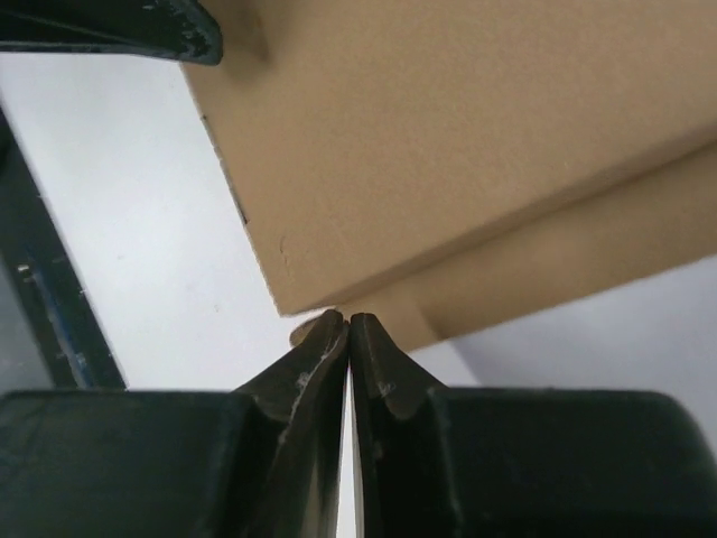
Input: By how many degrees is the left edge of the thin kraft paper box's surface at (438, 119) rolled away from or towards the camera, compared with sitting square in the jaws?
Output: 33° away from the camera
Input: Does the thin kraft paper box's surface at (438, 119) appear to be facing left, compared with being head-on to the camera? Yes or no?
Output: Yes
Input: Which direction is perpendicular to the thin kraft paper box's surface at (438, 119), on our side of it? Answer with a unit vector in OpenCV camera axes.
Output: x=-0.54, y=0.21, z=-0.81
